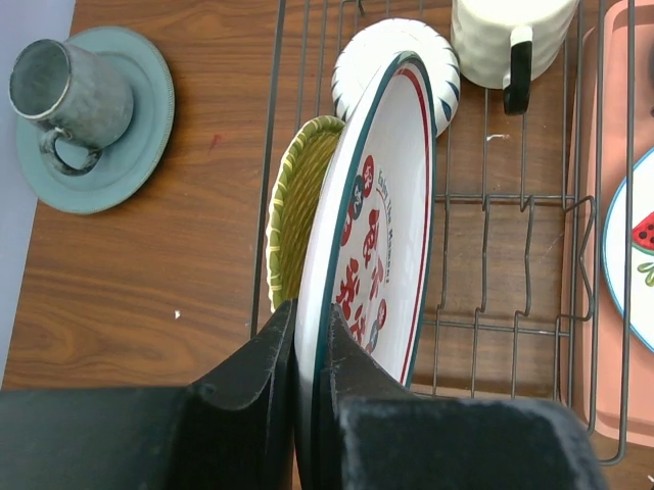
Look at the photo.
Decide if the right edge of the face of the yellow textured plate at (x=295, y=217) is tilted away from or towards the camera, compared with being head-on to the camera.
Away from the camera.
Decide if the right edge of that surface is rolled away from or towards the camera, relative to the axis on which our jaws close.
Away from the camera.
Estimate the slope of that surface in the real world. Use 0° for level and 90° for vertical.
84°.
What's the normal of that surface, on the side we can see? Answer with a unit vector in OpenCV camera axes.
[0.93, 0.01, -0.38]
